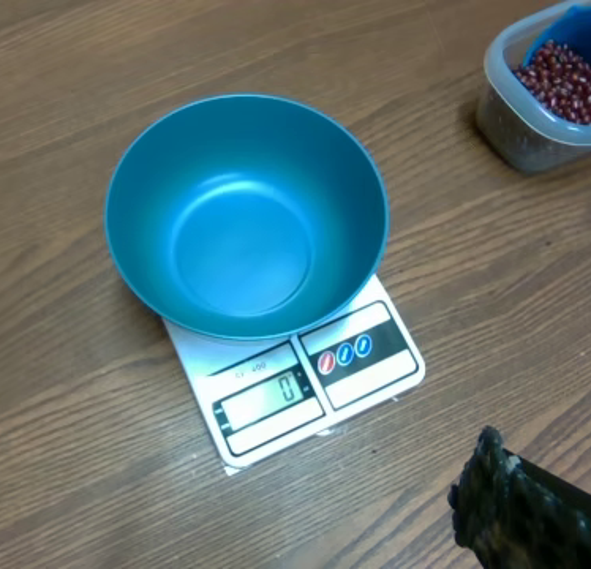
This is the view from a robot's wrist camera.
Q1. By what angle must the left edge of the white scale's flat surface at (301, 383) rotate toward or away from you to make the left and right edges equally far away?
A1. turn it 9° away from me

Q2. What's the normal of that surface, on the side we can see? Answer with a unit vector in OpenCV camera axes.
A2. (0.15, -0.31, -0.94)

